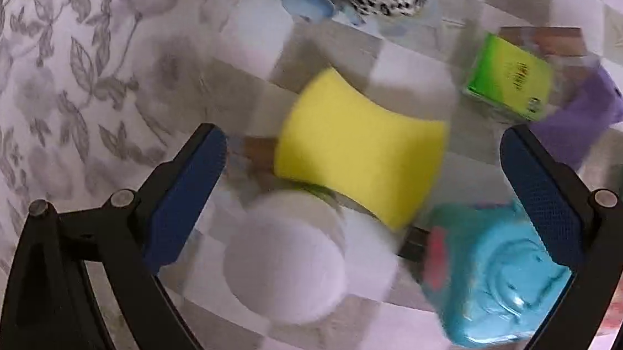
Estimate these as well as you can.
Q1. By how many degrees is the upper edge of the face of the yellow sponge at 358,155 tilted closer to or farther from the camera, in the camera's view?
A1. 5 deg closer.

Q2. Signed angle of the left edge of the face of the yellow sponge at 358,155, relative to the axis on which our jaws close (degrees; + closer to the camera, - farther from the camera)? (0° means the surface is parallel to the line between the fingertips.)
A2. 6

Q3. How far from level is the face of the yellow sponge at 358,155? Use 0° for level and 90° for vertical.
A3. 5 deg.

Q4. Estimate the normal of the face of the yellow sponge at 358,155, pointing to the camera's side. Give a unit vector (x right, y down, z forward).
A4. x=-0.03, y=0.15, z=-0.99

